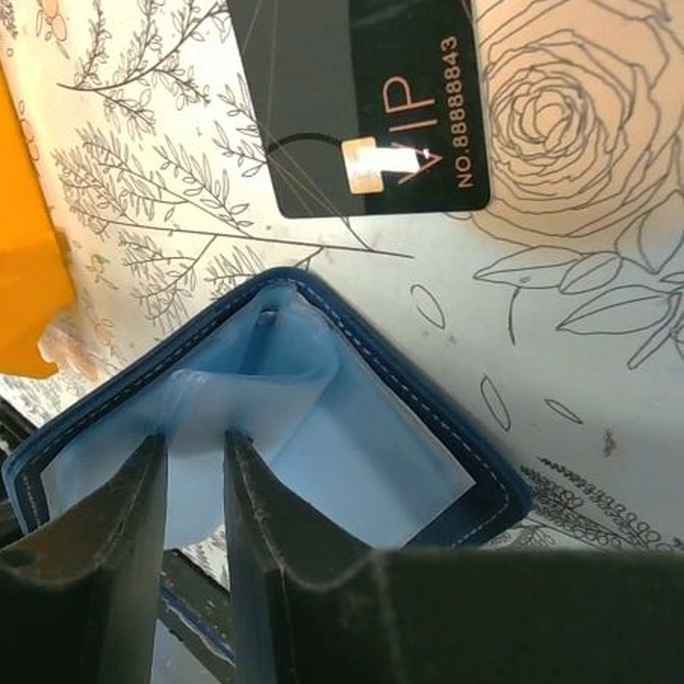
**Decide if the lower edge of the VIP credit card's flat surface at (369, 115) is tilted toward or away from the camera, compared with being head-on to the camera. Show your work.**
Normal (right, down, forward): x=-0.62, y=0.44, z=-0.65
Result: Away from the camera

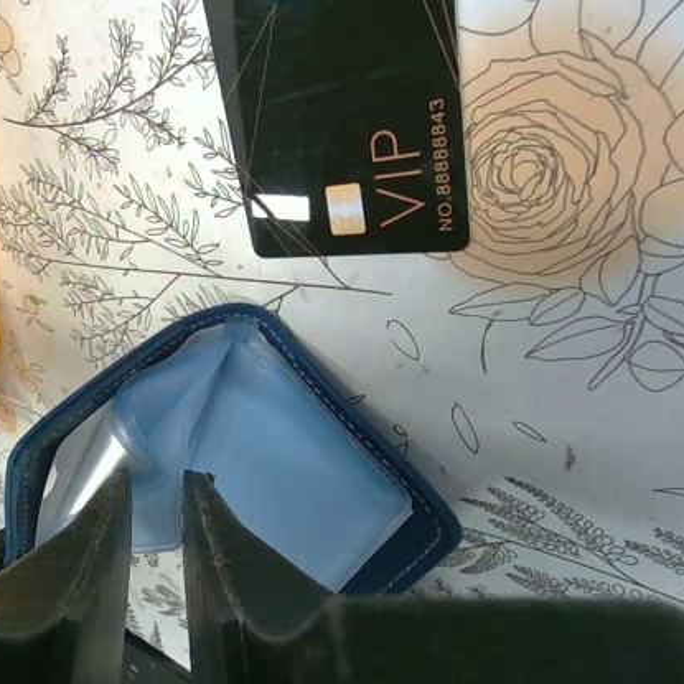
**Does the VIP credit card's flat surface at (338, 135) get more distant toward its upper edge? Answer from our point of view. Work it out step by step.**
Normal (right, down, forward): x=-0.49, y=0.39, z=-0.78
Result: No

